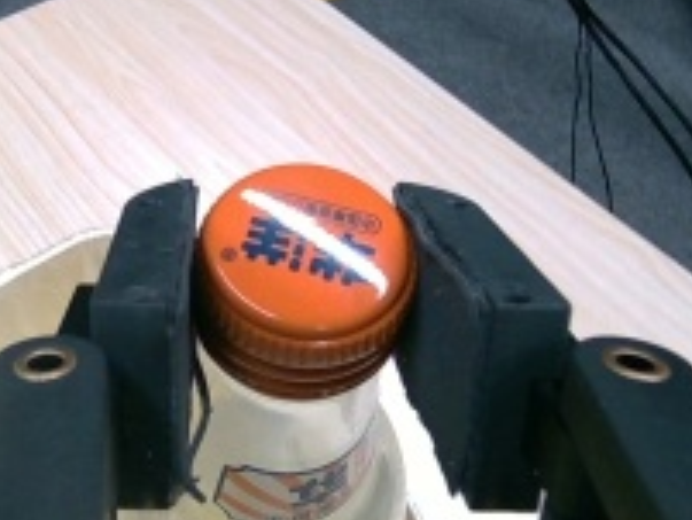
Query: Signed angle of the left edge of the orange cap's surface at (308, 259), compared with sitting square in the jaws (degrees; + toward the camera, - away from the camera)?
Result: 1
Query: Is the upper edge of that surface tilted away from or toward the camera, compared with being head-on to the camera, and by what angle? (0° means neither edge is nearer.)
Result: Away by 40°
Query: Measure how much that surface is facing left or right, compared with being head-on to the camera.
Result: Right by 8°
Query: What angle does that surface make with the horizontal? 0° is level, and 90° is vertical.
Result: 7°
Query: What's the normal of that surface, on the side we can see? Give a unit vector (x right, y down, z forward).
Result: [0.14, -0.63, -0.76]
